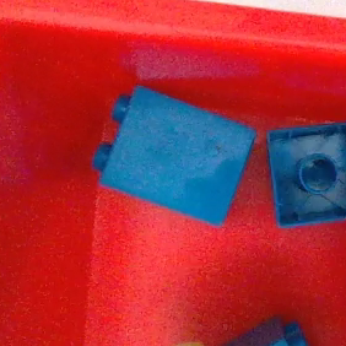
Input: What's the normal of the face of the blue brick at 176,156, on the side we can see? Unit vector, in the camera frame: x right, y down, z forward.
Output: (-0.14, 0.00, -0.99)
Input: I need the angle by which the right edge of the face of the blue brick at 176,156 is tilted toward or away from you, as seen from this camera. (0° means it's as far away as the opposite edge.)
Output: 8 degrees toward
